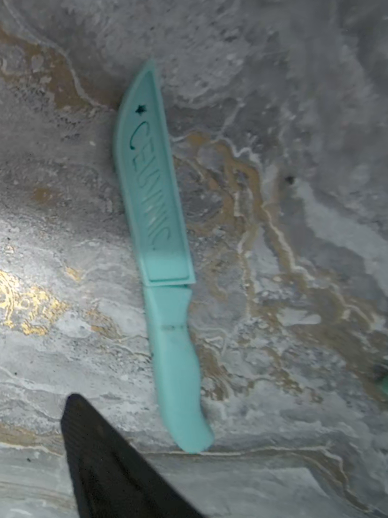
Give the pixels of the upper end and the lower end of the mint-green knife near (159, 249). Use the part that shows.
(132, 67) and (190, 452)
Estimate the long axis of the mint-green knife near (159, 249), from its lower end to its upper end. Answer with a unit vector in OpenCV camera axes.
x=-0.08, y=-0.91, z=-0.40
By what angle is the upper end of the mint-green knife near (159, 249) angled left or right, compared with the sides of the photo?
9 degrees left
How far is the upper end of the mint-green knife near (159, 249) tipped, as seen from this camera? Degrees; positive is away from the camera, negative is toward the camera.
-27
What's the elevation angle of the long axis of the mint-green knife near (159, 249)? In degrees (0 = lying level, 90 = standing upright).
3 degrees
